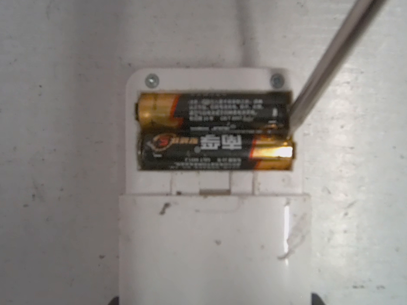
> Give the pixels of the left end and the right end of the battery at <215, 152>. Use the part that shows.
<138, 153> and <294, 152>
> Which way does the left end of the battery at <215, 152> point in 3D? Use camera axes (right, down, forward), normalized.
(-1.00, 0.01, 0.00)
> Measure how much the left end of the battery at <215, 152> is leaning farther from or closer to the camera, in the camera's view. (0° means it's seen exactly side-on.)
Closer by 2 degrees
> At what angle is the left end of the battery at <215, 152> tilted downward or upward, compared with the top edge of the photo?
0 degrees
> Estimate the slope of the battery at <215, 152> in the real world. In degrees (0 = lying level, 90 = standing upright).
1 degree
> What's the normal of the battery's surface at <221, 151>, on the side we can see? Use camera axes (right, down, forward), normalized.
(0.01, -0.23, -0.97)
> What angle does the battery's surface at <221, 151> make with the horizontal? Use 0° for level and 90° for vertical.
16 degrees
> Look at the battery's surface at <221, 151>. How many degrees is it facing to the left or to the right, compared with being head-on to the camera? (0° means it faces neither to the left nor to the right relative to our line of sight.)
Right by 4 degrees
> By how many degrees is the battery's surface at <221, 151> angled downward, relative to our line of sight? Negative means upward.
-13
